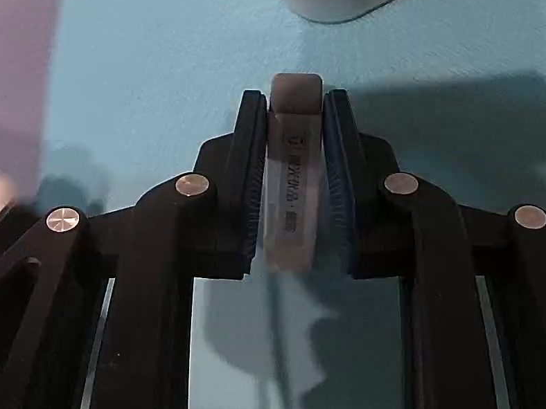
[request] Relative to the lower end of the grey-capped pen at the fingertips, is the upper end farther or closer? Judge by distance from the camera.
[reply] closer
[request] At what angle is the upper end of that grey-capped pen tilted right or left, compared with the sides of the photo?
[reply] 2° right
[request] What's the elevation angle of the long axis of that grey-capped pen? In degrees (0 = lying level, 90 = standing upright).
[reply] 12°
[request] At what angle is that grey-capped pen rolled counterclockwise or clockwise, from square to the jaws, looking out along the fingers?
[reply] 2° clockwise
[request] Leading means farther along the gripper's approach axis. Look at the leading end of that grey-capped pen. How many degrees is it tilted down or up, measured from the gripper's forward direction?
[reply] 60° up
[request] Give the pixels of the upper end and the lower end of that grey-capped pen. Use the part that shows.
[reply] 295,73 and 290,275
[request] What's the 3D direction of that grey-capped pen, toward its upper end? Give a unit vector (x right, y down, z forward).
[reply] (0.03, -0.97, -0.23)
